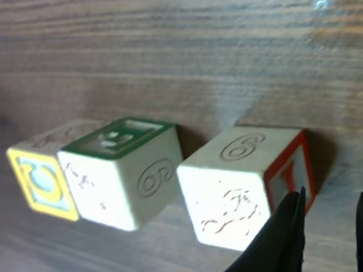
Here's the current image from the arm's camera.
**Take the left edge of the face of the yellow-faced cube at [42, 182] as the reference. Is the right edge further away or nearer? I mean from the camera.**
nearer

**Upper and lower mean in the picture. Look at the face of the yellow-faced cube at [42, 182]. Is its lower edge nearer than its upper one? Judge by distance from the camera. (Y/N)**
N

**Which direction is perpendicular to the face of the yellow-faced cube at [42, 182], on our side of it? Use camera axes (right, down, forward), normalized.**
x=-0.65, y=0.44, z=-0.62

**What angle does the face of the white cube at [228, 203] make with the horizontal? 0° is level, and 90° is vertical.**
5 deg

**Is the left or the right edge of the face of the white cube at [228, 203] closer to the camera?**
right

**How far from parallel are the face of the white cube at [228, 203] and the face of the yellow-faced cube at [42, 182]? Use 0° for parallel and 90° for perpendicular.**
5 deg

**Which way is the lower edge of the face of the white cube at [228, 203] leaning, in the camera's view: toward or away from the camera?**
away

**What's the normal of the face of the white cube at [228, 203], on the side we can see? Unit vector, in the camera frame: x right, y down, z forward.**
x=-0.62, y=0.38, z=-0.68

